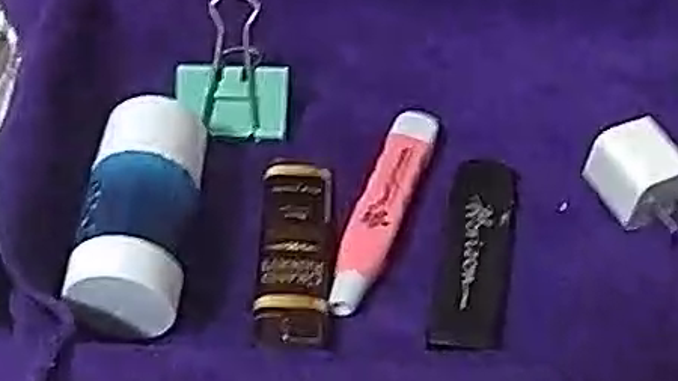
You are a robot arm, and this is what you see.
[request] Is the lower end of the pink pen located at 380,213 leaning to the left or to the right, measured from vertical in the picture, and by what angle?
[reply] 23 degrees left.
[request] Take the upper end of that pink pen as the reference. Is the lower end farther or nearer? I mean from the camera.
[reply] Nearer.
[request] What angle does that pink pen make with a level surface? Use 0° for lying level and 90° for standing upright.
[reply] 3 degrees.
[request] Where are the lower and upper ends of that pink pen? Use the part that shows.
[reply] 337,314 and 422,111
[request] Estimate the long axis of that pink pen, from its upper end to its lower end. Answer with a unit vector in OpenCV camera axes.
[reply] [-0.33, 0.72, -0.61]
